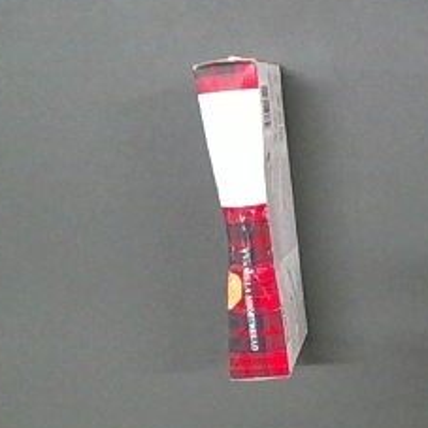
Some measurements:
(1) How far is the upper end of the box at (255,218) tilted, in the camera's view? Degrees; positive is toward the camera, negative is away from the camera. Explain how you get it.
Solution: Ends: upper (235,57); lower (275,378)
Axis, lower to upper (right, down, forward): x=-0.13, y=-0.91, z=-0.39
Result: 25
